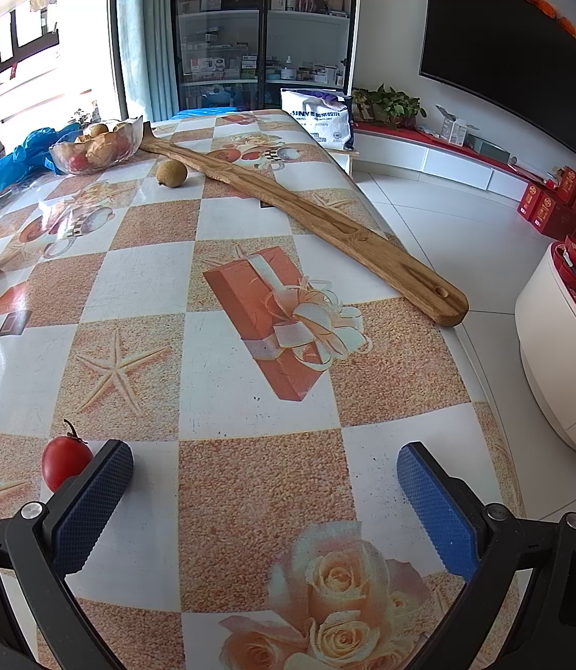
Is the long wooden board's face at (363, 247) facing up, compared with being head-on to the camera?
yep

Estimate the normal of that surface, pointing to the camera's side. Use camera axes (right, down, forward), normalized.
x=-0.01, y=-0.61, z=-0.80

